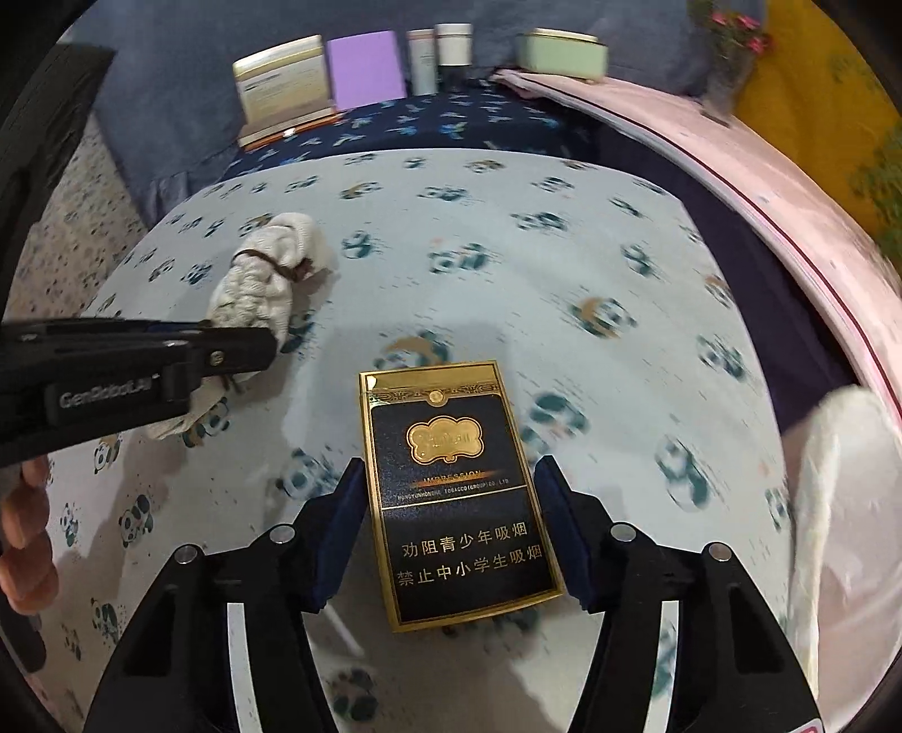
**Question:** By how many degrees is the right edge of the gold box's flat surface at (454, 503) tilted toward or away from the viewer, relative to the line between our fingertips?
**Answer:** 5 degrees away.

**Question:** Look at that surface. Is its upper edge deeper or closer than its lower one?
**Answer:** Deeper.

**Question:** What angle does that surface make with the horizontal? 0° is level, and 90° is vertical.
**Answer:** 8 degrees.

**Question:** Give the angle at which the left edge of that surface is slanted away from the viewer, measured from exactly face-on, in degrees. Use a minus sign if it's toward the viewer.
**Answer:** -5

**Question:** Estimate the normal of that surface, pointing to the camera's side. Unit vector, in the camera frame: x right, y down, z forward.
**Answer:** (0.08, -0.56, -0.83)

